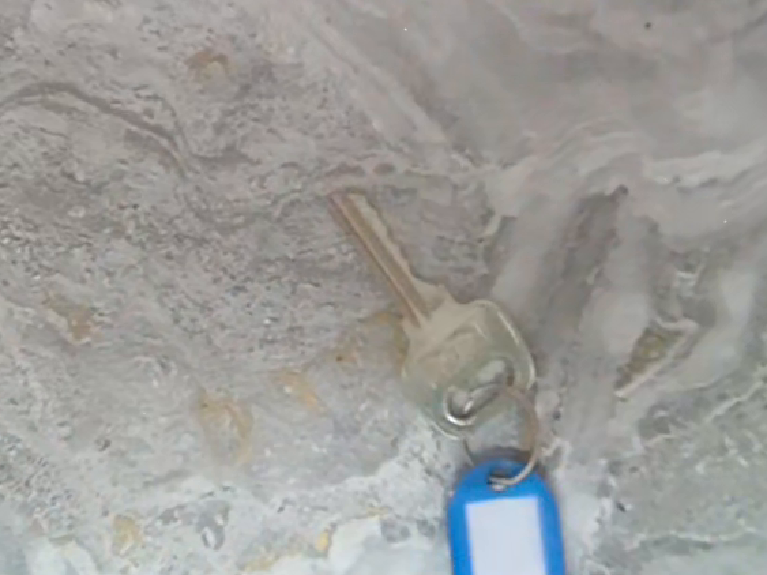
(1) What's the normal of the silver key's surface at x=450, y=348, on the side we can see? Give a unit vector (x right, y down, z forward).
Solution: (-0.19, 0.07, -0.98)
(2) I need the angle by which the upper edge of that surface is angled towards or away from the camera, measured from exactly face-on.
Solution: towards by 7°
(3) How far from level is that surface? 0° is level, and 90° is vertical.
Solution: 1°
